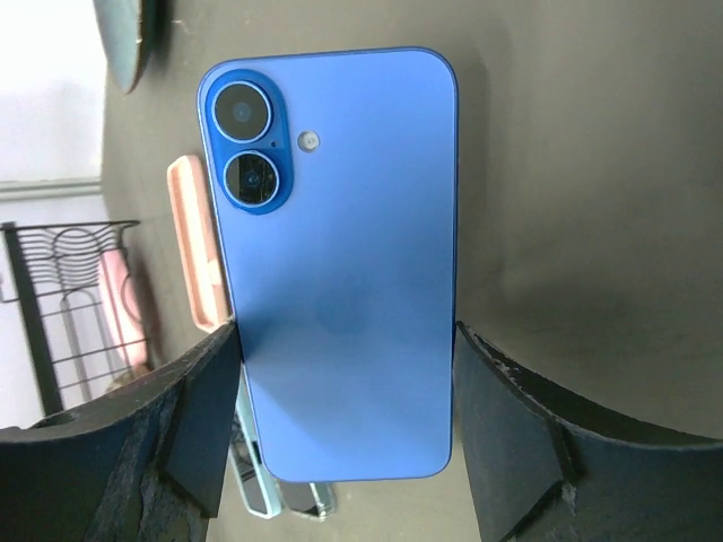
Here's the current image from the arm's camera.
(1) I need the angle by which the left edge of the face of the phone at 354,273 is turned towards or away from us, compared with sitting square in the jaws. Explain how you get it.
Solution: Normal (right, down, forward): [0.00, 0.36, -0.93]
Line between the fingertips: [1.00, 0.01, 0.01]
Result: 0 degrees
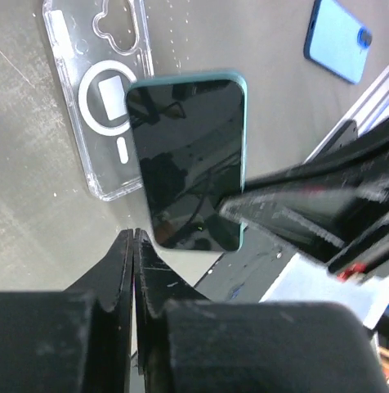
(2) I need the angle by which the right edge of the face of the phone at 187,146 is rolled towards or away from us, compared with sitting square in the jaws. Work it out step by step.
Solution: Normal (right, down, forward): [-0.05, 0.64, -0.76]
Line between the fingertips: [0.99, 0.00, 0.17]
Result: 10 degrees towards us
